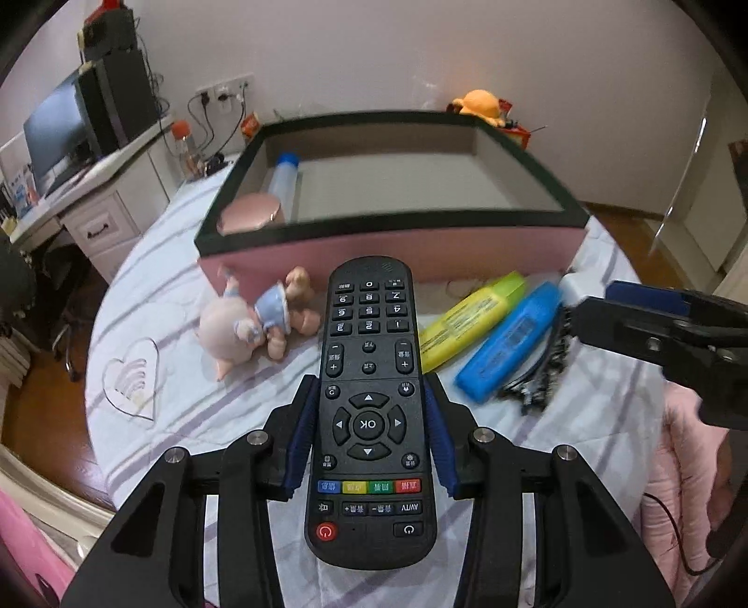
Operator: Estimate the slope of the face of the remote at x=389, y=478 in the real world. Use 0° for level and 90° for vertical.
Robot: 7 degrees
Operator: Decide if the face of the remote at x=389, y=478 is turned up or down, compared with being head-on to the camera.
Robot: up
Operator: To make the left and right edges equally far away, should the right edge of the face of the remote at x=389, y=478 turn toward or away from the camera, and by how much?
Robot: turn it away from the camera by 2 degrees
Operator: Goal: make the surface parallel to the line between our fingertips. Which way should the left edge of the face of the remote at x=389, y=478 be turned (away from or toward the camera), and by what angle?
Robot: turn it toward the camera by 6 degrees
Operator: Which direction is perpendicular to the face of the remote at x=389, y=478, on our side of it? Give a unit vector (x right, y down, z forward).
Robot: x=-0.08, y=-0.69, z=-0.72
